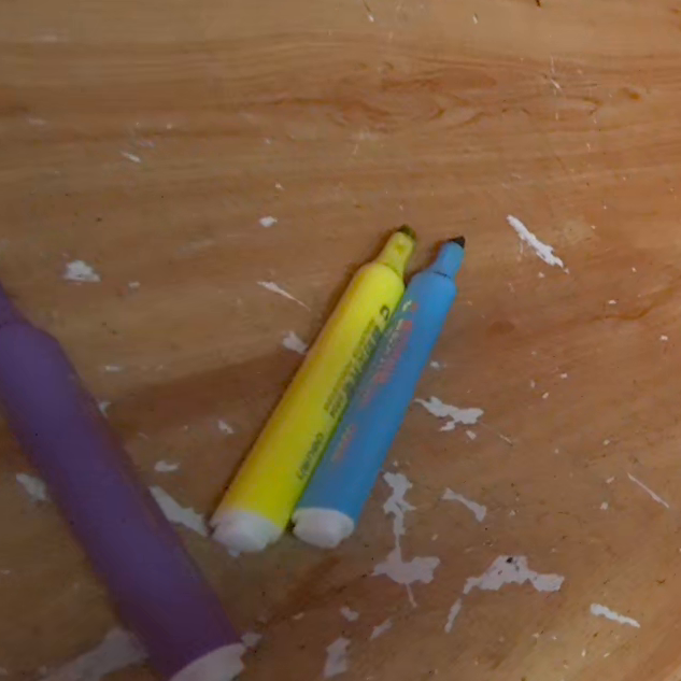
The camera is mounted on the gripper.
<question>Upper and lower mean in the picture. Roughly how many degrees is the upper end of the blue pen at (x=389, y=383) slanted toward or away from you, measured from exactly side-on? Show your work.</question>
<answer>Ends: upper (x=460, y=236); lower (x=312, y=544)
Axis, lower to upper (right, down, forward): (0.37, -0.74, 0.56)
Result: 34° away from me</answer>
